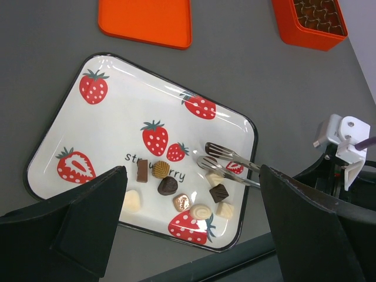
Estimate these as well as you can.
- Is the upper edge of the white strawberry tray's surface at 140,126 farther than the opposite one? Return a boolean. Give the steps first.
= Normal (right, down, forward): (0.34, -0.25, -0.90)
Result: true
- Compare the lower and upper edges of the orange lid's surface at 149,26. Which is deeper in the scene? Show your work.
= Normal (right, down, forward): (0.34, -0.26, -0.90)
Result: upper
